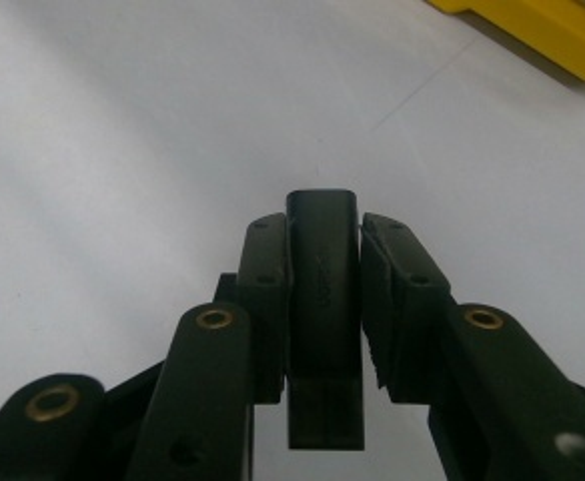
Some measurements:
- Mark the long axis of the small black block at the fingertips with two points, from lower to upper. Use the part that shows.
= (327,449) and (322,190)
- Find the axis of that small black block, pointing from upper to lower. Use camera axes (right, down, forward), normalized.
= x=0.00, y=0.96, z=-0.27
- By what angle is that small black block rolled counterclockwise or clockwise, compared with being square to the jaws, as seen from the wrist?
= 0 degrees.
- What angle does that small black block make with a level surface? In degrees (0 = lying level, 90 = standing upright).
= 8 degrees.
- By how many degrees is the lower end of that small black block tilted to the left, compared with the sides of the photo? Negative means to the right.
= -1
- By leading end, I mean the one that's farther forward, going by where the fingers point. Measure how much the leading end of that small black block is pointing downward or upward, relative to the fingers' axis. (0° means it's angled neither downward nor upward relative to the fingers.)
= 56 degrees up.
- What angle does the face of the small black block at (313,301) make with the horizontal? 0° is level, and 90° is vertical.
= 9 degrees.
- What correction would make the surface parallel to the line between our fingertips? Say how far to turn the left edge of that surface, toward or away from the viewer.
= Turn it 1 degree toward the viewer.
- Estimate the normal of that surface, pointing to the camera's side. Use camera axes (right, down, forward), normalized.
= x=-0.01, y=-0.27, z=-0.96
